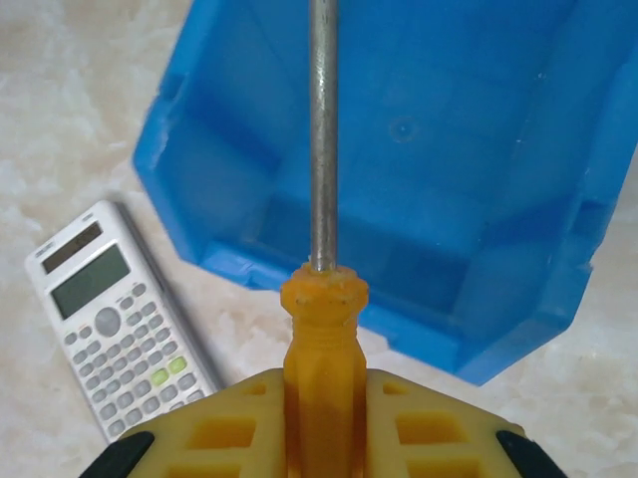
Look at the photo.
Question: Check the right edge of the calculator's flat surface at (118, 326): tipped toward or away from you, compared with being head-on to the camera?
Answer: Toward.

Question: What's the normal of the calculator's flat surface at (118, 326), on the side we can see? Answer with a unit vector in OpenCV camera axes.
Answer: [-0.20, -0.10, -0.97]

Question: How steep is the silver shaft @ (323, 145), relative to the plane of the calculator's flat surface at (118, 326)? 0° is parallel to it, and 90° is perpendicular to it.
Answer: 15°.

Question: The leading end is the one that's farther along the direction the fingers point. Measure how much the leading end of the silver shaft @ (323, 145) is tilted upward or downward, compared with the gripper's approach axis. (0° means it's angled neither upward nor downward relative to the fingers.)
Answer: Up by 74°.

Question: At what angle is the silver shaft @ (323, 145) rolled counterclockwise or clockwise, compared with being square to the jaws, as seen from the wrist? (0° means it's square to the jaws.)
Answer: 0°.

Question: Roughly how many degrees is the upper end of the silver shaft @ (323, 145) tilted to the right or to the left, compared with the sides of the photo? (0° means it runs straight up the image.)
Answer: 0°.

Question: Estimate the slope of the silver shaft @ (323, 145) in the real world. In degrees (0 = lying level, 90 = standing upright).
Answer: 14°.

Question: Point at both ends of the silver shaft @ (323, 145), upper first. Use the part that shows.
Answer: (324, 0) and (323, 270)

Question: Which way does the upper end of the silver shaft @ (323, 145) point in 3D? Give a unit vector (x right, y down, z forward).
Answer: [0.00, -0.99, -0.17]

